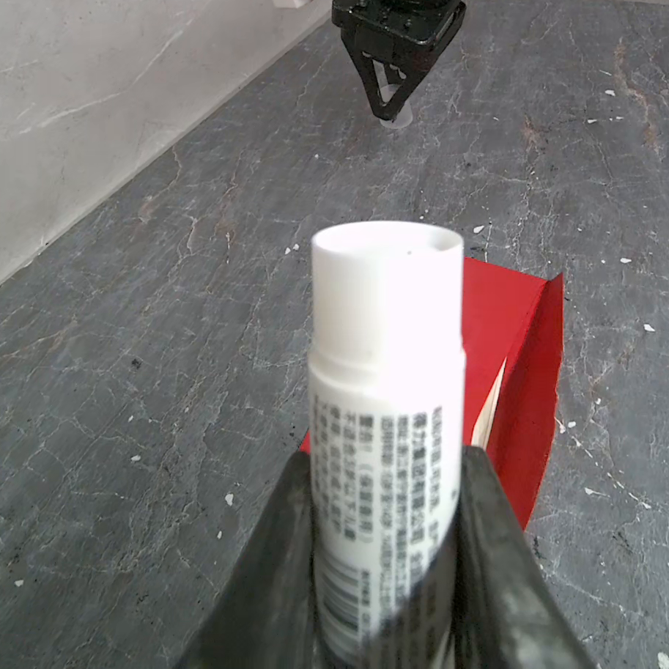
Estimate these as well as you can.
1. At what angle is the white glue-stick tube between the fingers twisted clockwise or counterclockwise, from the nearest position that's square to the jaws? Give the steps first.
Ends: upper (393, 222); lower (378, 667)
Axis, lower to upper (right, down, forward): [0.01, -0.95, -0.32]
Fingers: [0.08, -0.65, 0.76]
Result: Clockwise by 2°
